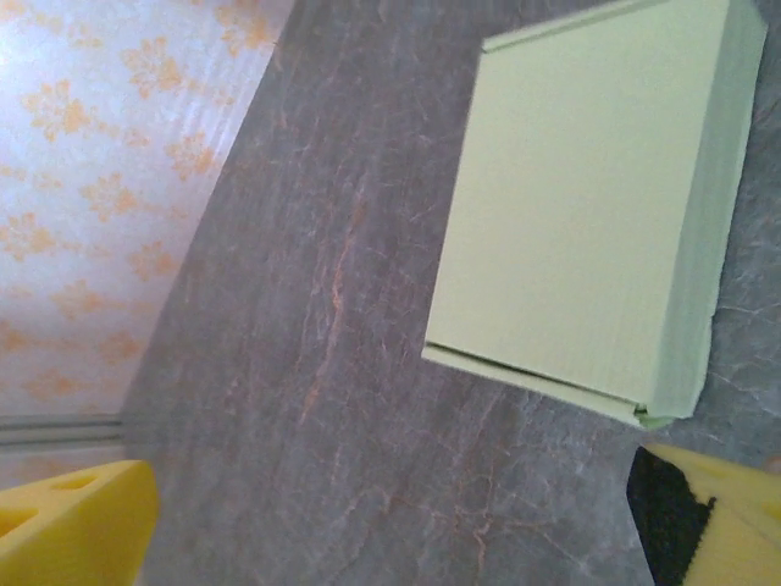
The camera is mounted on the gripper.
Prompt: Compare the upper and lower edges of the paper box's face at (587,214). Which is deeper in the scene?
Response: upper

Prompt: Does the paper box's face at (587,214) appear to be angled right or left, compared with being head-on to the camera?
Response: left

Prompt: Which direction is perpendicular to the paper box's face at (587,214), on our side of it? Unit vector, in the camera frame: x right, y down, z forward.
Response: x=-0.72, y=-0.15, z=-0.67

